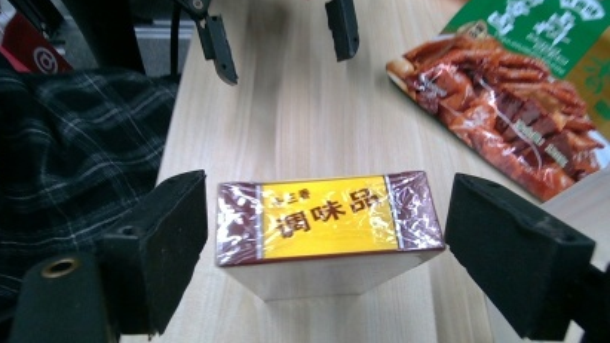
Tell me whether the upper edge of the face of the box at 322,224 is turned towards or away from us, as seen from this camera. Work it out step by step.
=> Normal (right, down, forward): [0.03, -0.40, -0.91]
Result: away from us
